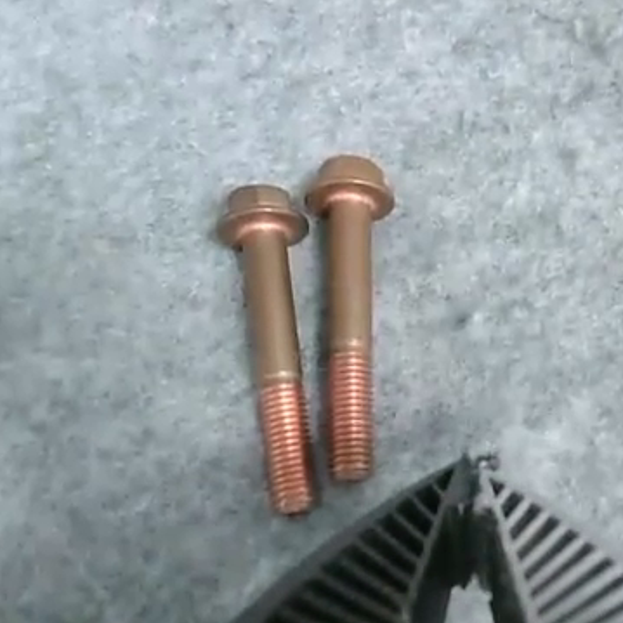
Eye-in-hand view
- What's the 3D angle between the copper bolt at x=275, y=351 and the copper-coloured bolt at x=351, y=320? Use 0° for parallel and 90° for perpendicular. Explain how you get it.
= Ends: lower x=293, y=514; upper x=256, y=185
Axis, upper to lower (right, down, forward): (0.11, 0.92, -0.38)
Other ends: upper x=350, y=156; lower x=351, y=481
Other axis, lower to upper: (0.02, -0.94, 0.34)
Result: 8°
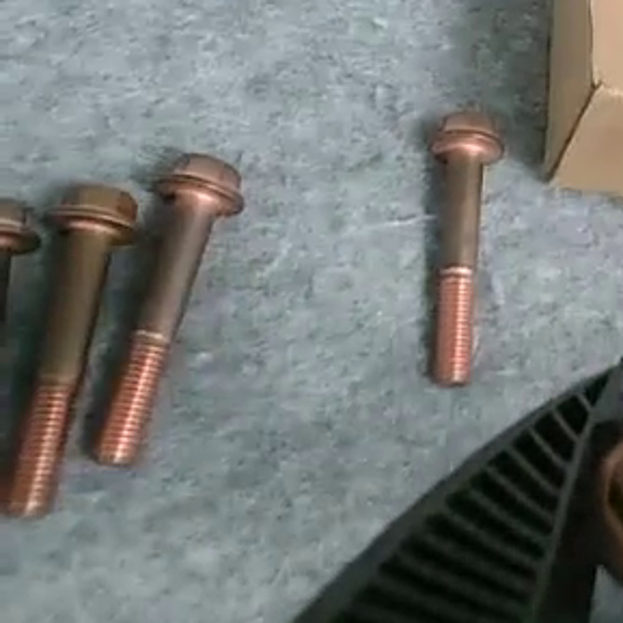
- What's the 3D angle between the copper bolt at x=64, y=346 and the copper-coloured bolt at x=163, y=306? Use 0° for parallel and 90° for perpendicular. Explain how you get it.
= Ends: upper x=101, y=185; lower x=27, y=517
Axis, lower to upper (right, down, forward): (0.12, -0.96, 0.24)
Other ends: upper x=211, y=156; lower x=111, y=464
Other axis, lower to upper: (0.22, -0.94, 0.27)
Result: 6°
